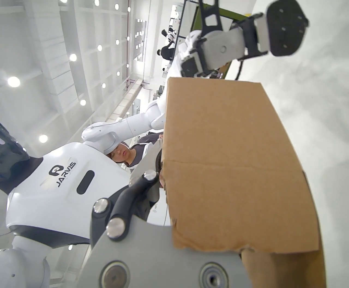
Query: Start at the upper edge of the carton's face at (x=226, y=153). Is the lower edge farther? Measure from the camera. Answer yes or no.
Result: No
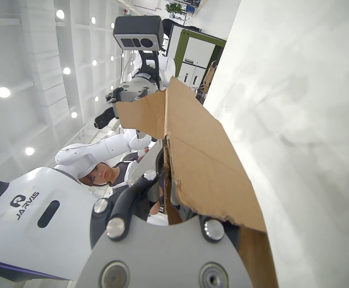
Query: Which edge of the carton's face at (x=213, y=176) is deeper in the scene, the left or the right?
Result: Right
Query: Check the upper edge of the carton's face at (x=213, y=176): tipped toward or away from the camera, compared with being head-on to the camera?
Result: Away
